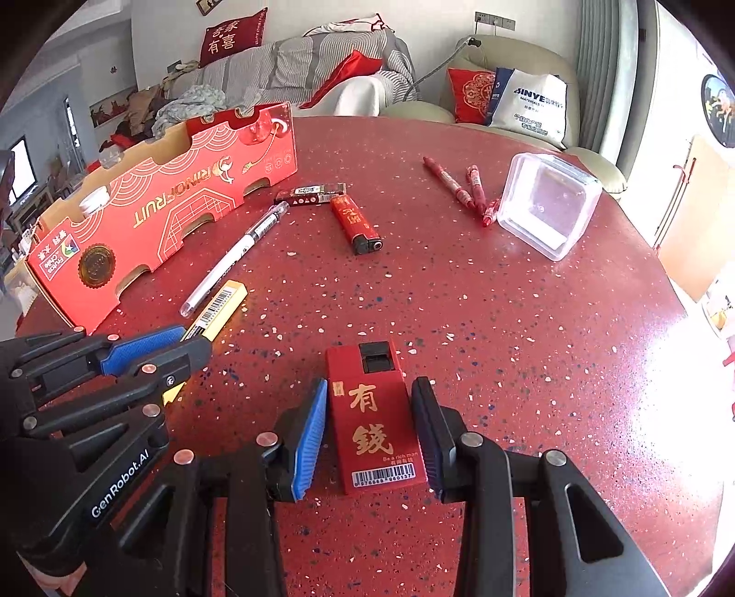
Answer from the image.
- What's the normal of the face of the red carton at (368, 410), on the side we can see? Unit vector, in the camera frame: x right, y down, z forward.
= [0.01, -0.65, -0.76]
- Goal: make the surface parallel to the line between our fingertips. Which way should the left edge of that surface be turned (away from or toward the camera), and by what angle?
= turn it away from the camera by 1 degree
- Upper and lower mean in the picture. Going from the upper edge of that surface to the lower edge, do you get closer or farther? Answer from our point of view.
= closer
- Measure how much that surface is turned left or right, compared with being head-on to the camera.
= right by 1 degree
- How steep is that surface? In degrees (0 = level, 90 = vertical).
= 3 degrees
